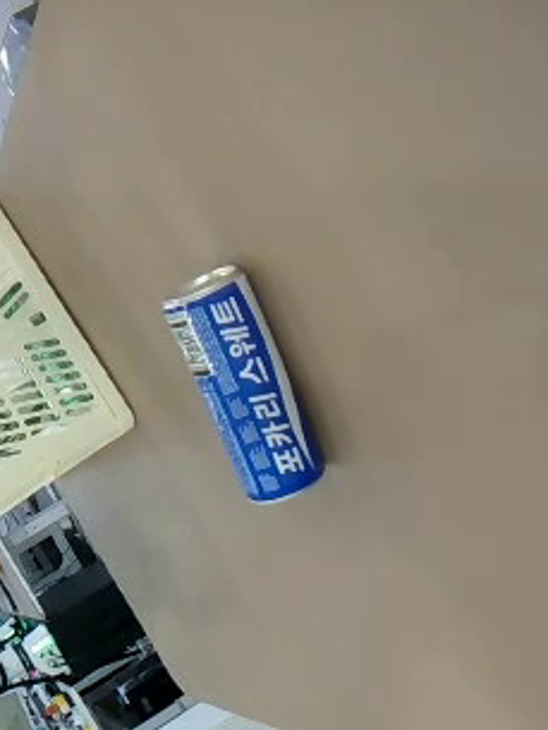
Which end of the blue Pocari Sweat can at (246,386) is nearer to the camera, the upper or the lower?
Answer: The upper end
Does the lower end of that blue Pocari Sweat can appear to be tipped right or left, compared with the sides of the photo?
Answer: Right
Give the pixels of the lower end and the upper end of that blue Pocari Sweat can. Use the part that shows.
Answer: (293,495) and (196,279)
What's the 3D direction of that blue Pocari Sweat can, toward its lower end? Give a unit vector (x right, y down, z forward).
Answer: x=0.38, y=0.89, z=0.24
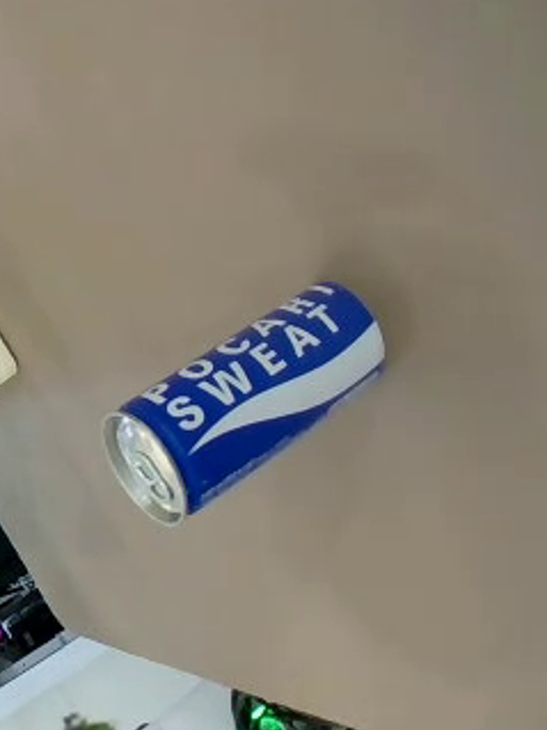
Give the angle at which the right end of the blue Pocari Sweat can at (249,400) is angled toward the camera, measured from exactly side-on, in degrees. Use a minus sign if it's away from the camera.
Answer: -35
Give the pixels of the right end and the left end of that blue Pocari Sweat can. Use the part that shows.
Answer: (369,310) and (126,488)
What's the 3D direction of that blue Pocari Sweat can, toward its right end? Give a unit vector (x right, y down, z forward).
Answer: x=0.66, y=-0.47, z=0.59
